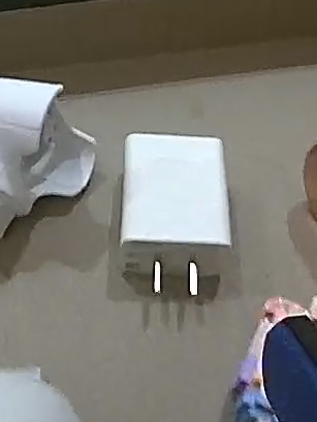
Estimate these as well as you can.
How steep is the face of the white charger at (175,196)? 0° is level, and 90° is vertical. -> 2°.
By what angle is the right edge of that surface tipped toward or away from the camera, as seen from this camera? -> Away by 8°.
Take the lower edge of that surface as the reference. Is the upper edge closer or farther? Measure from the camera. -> Farther.
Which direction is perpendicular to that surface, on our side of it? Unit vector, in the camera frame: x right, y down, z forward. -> x=0.10, y=-0.57, z=-0.82
